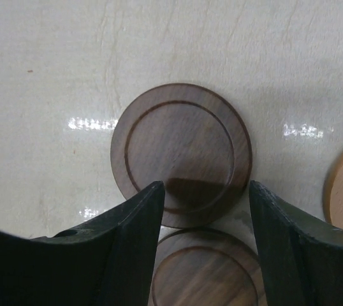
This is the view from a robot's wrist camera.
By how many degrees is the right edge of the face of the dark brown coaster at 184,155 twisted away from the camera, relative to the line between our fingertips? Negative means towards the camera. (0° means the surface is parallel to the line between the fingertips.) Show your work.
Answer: Normal (right, down, forward): x=-0.32, y=0.08, z=-0.94
Line between the fingertips: x=0.99, y=0.00, z=-0.15
Result: -10
